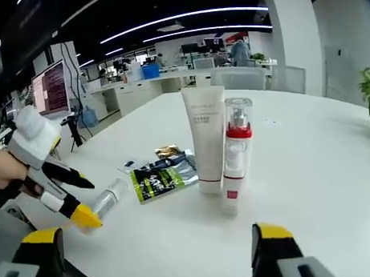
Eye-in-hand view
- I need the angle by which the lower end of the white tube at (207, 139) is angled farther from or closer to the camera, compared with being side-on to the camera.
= 26 deg farther
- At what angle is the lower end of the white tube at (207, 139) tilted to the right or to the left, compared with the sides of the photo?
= 4 deg right
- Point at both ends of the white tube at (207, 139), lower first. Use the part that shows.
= (209, 193) and (202, 85)
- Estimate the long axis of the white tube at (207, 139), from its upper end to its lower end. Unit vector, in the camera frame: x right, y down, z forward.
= [0.12, 0.92, 0.37]
